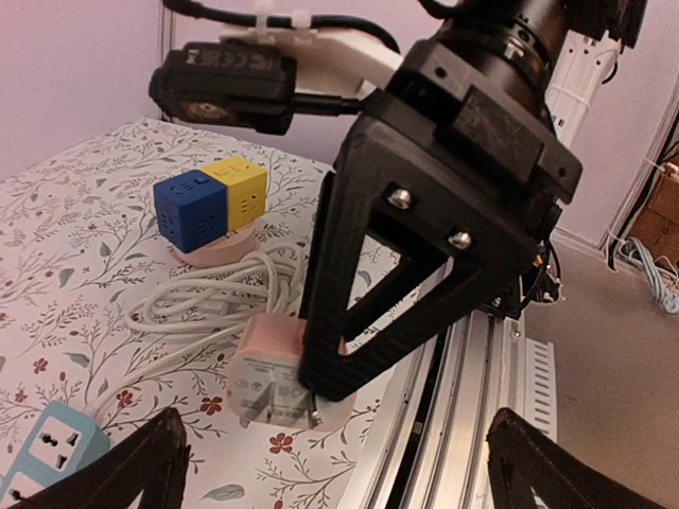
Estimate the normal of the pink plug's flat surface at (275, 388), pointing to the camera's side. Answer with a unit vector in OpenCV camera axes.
x=0.09, y=0.12, z=-0.99
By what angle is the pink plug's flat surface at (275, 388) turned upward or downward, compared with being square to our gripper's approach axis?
Upward by 19 deg.
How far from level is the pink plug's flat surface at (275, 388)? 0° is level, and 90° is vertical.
59 deg.
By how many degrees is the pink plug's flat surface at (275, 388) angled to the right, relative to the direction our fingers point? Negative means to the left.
5
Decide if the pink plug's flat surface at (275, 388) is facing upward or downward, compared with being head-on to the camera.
Downward.
